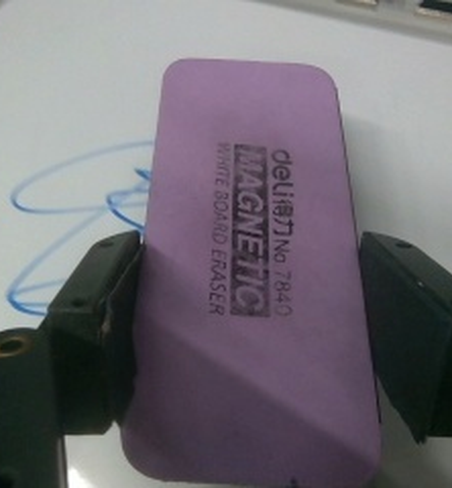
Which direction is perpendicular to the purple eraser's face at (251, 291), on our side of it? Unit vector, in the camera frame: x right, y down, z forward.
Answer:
x=0.04, y=-0.40, z=-0.91
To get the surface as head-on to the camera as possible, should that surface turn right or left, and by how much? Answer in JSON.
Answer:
{"turn": "left", "degrees": 5}
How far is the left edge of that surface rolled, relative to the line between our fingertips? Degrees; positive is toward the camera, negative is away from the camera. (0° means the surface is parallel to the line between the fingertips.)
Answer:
-1
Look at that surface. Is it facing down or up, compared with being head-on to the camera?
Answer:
up
